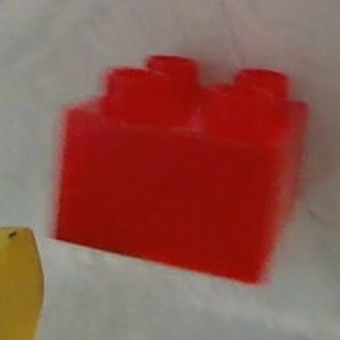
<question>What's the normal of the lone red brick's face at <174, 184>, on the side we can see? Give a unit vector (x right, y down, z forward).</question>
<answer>x=-0.30, y=0.24, z=-0.92</answer>
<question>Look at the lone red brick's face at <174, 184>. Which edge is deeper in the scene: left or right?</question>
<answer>left</answer>
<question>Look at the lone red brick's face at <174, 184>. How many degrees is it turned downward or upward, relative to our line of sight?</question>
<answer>down by 16 degrees</answer>
